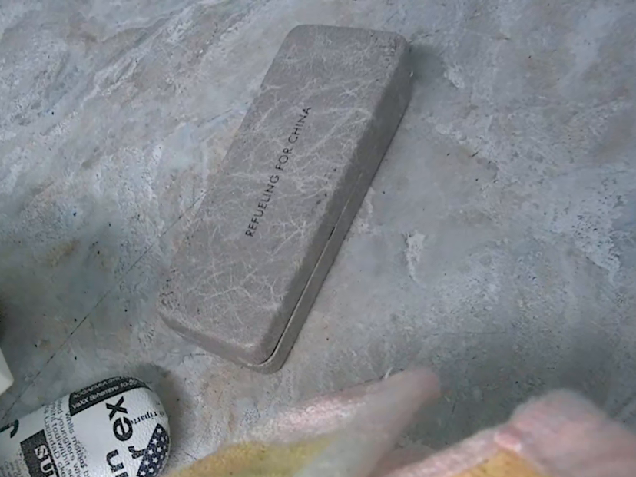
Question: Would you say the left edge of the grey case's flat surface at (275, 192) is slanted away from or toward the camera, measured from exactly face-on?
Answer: Away.

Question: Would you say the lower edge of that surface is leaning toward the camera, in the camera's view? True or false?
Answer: True.

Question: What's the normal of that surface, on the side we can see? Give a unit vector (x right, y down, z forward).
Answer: [-0.16, -0.54, -0.82]

